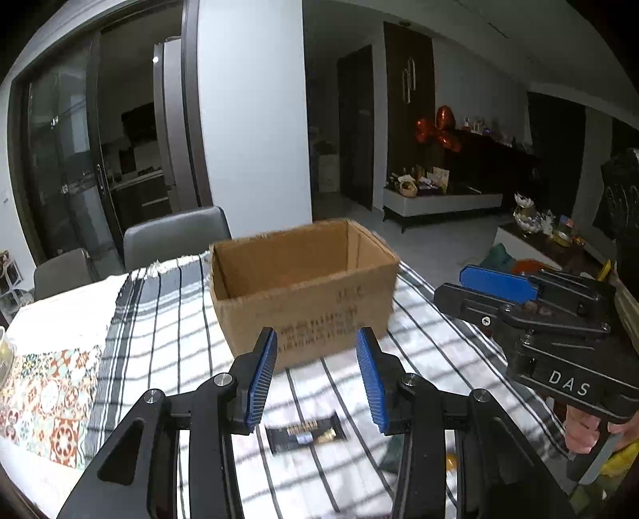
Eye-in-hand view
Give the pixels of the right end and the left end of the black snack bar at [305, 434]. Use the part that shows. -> [341, 423] and [268, 443]
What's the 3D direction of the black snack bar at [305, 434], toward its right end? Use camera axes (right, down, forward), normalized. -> x=0.95, y=-0.20, z=0.25
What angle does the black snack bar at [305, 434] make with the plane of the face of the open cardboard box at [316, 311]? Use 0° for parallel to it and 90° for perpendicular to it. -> 2°.
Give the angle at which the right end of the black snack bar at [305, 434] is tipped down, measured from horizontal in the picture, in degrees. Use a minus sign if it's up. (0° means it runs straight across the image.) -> -16
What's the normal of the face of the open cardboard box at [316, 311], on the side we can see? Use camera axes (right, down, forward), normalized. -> x=0.35, y=0.50, z=-0.79
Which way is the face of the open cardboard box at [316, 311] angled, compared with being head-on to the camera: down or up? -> Down.
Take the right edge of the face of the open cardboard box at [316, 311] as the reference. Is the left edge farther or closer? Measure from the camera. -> Closer.
